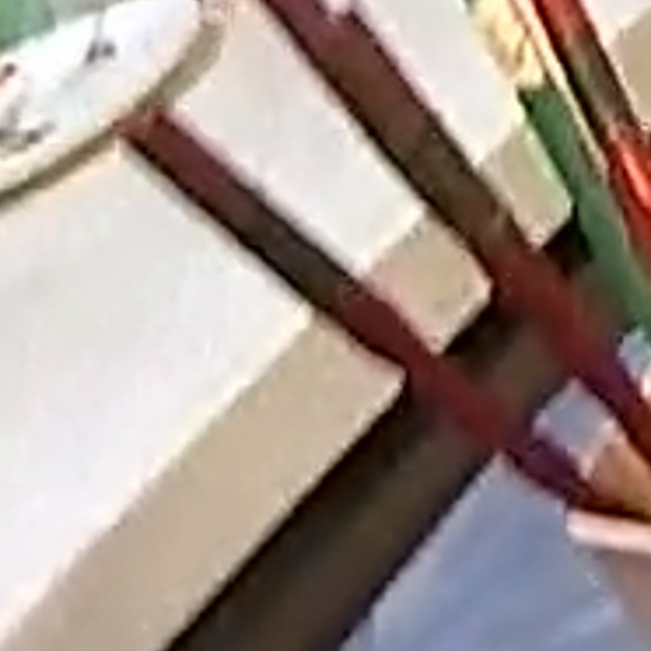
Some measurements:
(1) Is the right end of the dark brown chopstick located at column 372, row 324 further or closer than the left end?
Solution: Further.
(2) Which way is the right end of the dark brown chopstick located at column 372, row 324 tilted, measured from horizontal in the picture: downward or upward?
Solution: Downward.
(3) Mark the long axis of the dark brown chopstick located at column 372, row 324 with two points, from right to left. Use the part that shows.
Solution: column 620, row 524 and column 132, row 117
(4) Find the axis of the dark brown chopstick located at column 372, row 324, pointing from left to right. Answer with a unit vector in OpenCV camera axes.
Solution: x=0.73, y=0.57, z=0.38
